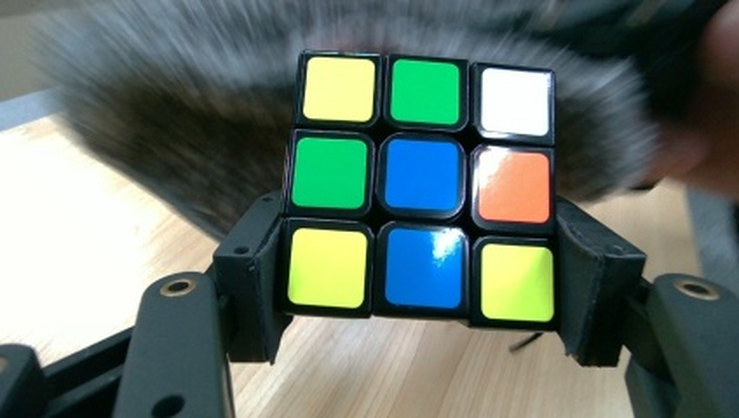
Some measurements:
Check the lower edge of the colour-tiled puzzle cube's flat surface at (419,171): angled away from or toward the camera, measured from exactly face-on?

toward the camera

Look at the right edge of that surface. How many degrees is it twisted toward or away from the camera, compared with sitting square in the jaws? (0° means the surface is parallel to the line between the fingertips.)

1 degree toward the camera

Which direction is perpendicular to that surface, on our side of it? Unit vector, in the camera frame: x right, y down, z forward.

(-0.02, -0.14, -0.99)

